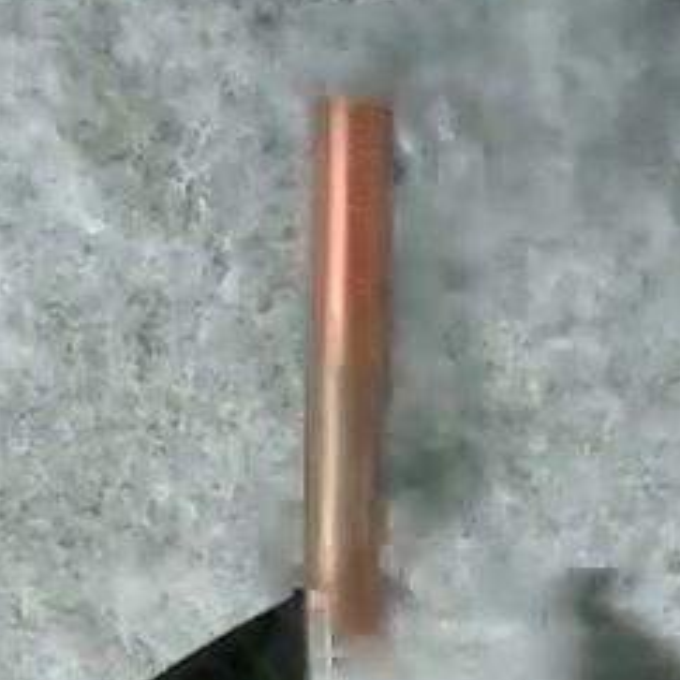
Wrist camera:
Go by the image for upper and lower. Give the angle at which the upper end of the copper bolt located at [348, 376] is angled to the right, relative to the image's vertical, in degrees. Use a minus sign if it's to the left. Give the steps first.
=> Ends: upper [352, 96]; lower [345, 647]
Result: 1
